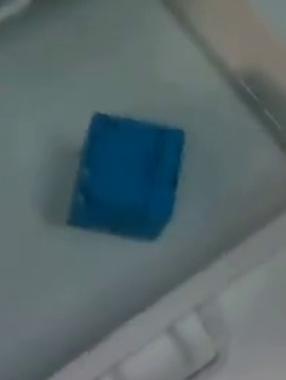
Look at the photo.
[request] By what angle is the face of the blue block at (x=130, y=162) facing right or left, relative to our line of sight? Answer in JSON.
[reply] {"direction": "right", "degrees": 7}
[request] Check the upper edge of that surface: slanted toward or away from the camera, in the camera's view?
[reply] Away
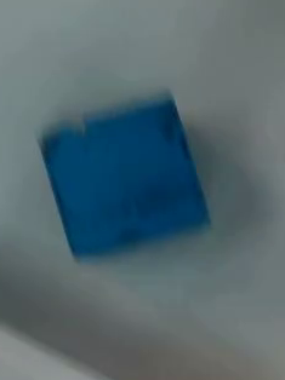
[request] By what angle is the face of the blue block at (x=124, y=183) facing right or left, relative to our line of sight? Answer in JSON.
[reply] {"direction": "left", "degrees": 2}
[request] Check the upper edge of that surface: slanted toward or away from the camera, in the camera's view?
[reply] Away
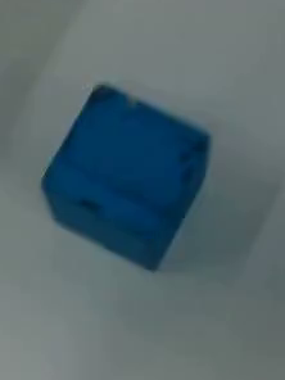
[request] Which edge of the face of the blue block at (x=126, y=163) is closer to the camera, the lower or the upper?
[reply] Lower
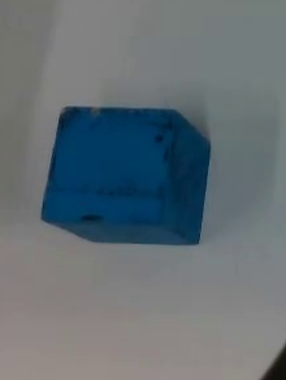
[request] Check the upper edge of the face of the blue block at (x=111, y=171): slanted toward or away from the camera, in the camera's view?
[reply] Away
